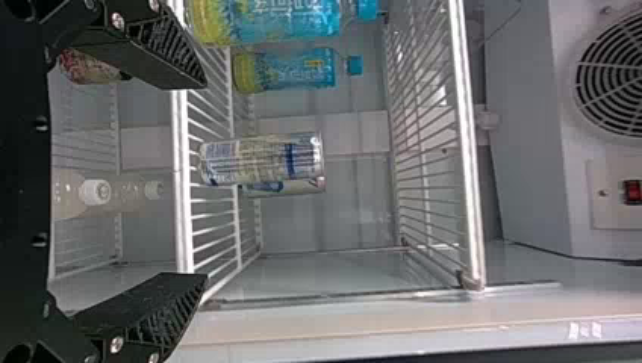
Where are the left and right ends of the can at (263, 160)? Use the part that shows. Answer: (199, 165) and (323, 155)
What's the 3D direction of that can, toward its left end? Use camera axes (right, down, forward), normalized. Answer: (-1.00, 0.08, 0.00)
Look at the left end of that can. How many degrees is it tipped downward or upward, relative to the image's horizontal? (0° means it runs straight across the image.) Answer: 4° downward
